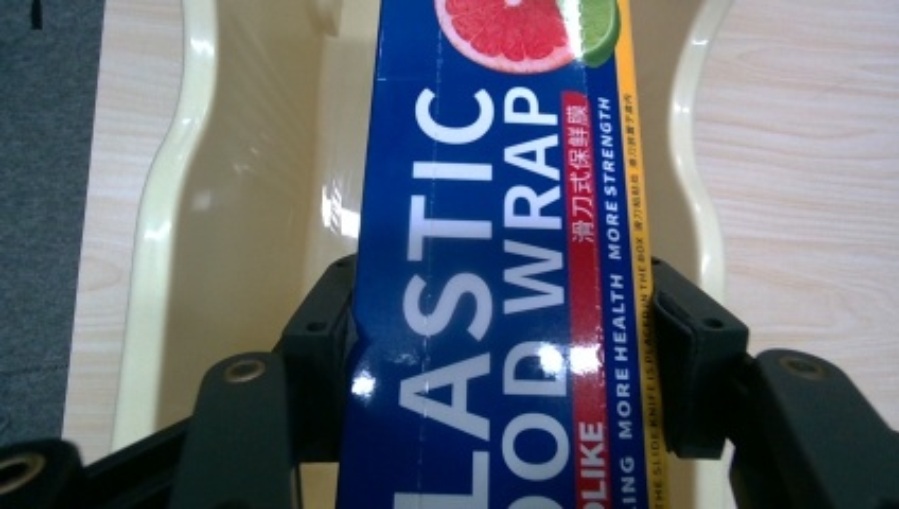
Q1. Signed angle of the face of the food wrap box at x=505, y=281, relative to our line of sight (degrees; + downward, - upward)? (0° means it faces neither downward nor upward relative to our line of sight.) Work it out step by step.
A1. Normal (right, down, forward): [0.03, -0.26, -0.96]
Result: -12

